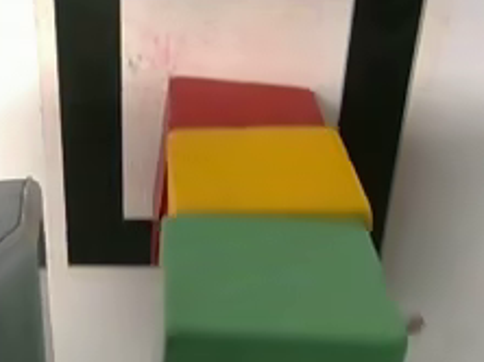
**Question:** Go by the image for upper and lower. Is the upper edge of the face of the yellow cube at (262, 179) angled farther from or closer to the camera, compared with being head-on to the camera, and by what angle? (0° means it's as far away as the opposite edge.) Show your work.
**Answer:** Normal (right, down, forward): x=0.05, y=-0.89, z=-0.45
Result: farther by 63 deg

